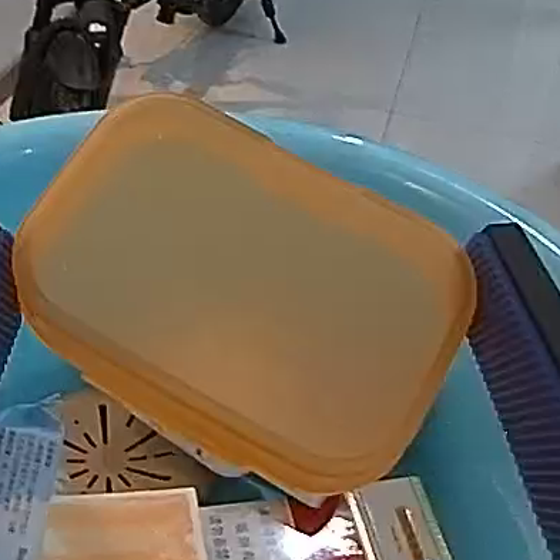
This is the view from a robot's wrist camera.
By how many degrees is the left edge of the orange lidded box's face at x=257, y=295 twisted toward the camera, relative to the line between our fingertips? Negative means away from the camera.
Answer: -1
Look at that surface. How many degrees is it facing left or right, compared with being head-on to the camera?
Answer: 0°
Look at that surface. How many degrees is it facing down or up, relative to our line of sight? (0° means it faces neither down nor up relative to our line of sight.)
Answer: Up by 14°
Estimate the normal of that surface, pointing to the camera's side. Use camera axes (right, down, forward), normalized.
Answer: x=0.02, y=-0.26, z=-0.96
